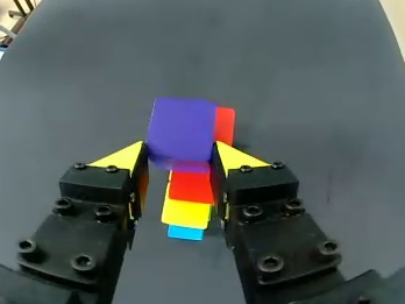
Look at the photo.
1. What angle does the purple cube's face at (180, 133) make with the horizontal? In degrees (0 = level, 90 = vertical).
1 degree
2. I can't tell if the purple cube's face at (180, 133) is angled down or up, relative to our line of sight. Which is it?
up
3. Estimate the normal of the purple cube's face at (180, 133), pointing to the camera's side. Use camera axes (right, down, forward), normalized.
(0.02, -0.24, -0.97)
